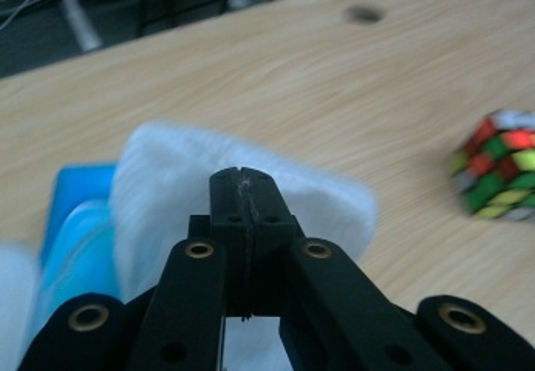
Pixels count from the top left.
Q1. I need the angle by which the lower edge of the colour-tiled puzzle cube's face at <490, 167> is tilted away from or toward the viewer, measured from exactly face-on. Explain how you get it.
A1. Normal (right, down, forward): (-0.99, -0.06, -0.13)
Result: toward by 6°

